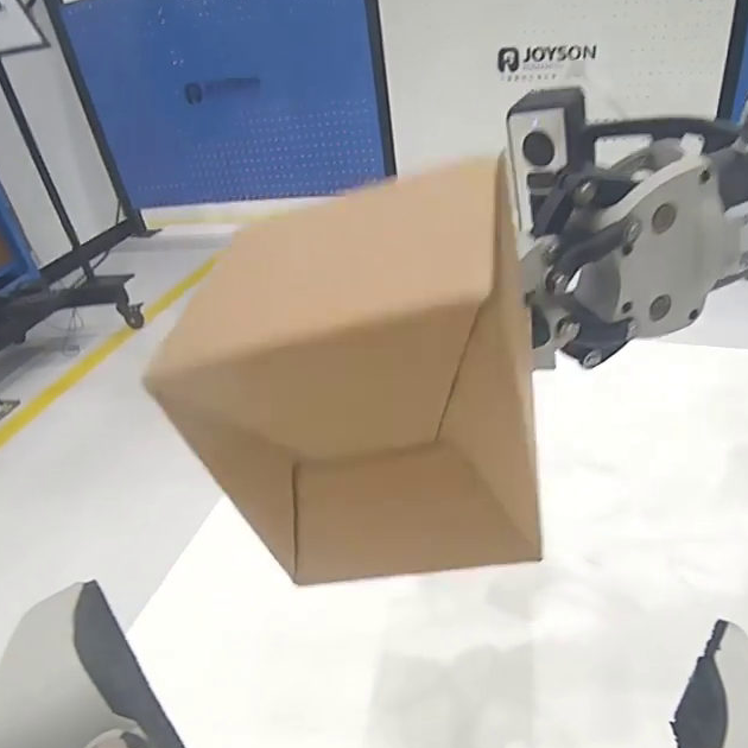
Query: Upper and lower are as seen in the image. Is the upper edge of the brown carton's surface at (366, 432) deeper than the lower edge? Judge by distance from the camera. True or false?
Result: false
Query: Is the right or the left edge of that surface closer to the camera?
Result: right
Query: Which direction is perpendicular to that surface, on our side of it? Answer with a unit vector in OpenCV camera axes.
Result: (-0.14, 0.58, -0.80)
